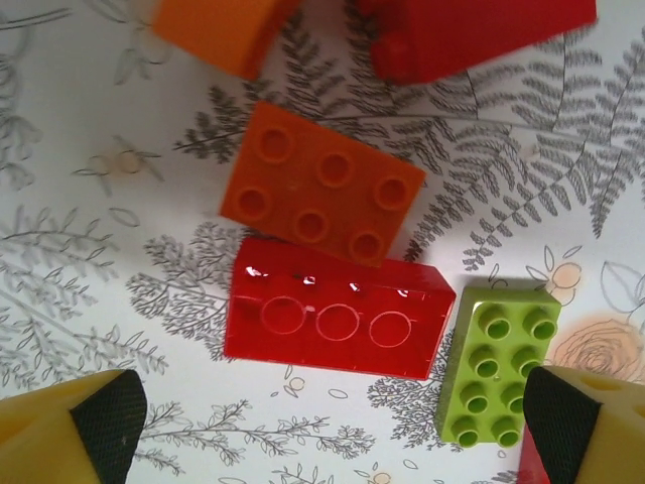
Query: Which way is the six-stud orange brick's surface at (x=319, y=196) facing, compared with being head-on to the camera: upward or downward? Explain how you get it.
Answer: Normal (right, down, forward): (0.05, 0.33, -0.94)
Result: Downward.
